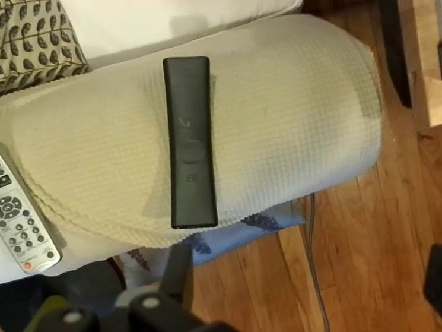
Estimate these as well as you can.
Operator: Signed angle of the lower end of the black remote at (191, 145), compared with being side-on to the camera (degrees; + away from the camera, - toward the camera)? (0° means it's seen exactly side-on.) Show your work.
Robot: Ends: lower (193, 227); upper (188, 56)
Axis, upper to lower (right, down, forward): x=0.03, y=0.99, z=-0.12
Result: -10
